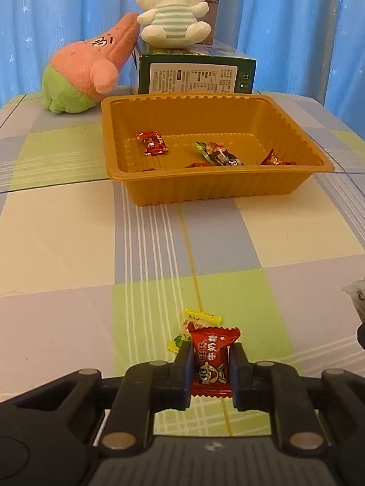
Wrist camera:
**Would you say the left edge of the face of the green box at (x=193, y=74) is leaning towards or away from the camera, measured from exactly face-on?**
towards the camera

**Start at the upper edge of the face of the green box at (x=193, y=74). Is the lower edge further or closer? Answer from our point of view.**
further

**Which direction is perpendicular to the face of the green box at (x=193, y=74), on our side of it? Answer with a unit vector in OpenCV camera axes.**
(0.21, 0.65, -0.73)

